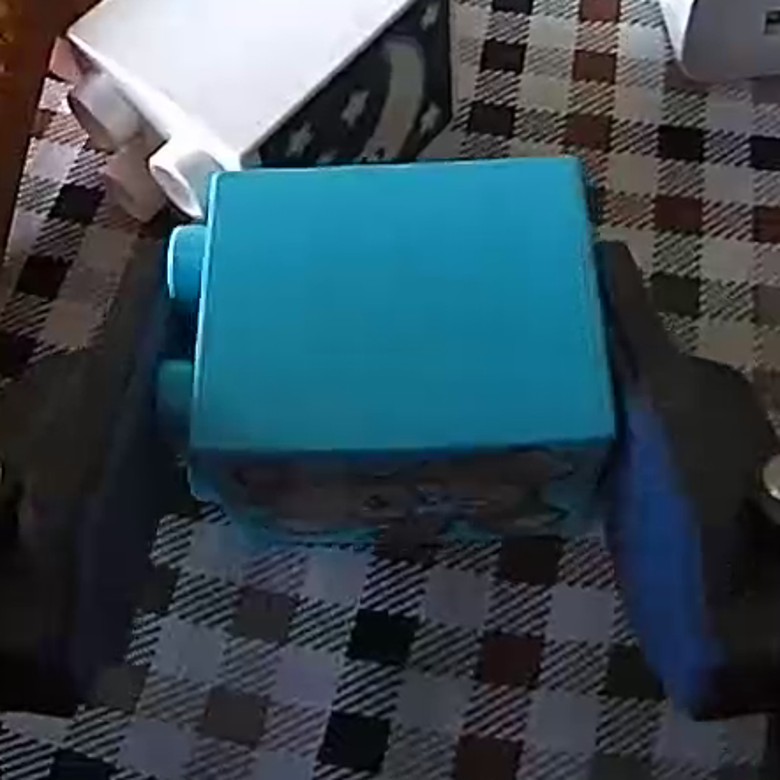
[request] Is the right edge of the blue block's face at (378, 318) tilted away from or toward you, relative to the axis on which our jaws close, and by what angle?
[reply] 3° toward me.
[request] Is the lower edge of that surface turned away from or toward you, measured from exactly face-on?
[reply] Toward me.
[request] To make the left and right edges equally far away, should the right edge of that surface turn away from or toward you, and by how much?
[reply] Turn it 3° away from me.
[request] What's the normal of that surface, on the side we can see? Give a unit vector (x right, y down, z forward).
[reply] x=-0.03, y=-0.38, z=-0.92
